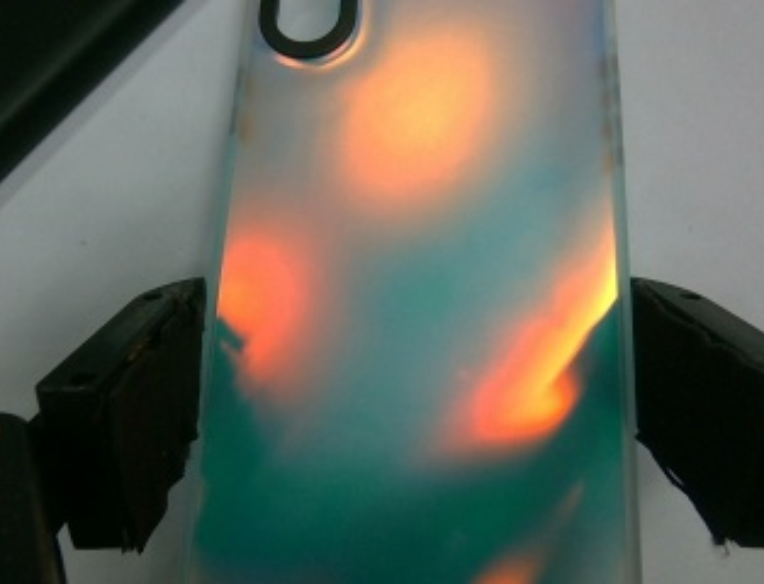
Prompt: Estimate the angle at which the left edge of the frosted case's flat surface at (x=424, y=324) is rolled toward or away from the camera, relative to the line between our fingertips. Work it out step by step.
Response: Normal (right, down, forward): x=0.01, y=-0.18, z=-0.98
Line between the fingertips: x=1.00, y=0.01, z=0.04
Result: away from the camera by 1°

